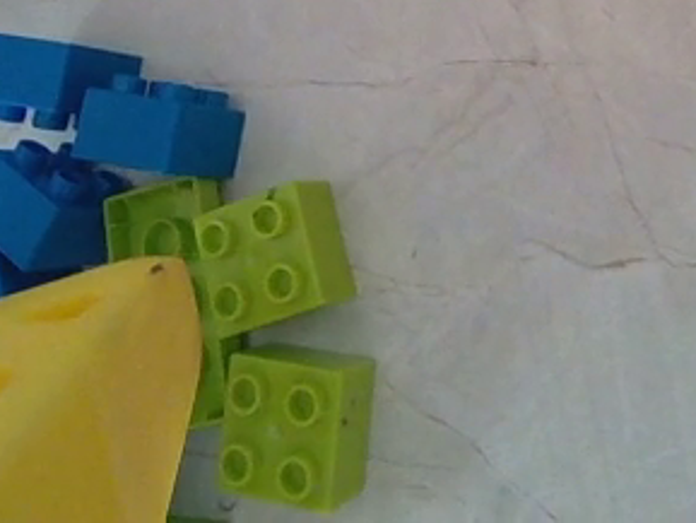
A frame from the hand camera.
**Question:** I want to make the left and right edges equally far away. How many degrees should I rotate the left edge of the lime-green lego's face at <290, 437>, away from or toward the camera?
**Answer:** Turn it toward the camera by 29°

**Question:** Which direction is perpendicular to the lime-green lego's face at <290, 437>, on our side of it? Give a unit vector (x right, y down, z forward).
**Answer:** [-0.42, 0.07, -0.90]

